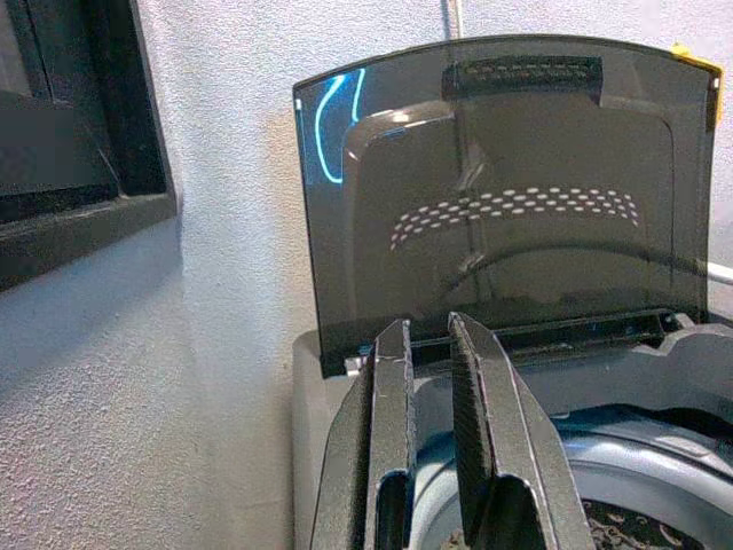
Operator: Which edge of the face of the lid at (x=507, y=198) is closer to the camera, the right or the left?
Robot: left
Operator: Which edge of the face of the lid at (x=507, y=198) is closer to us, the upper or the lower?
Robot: upper
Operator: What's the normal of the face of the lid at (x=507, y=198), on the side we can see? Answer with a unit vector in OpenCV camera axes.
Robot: x=0.15, y=0.30, z=-0.94
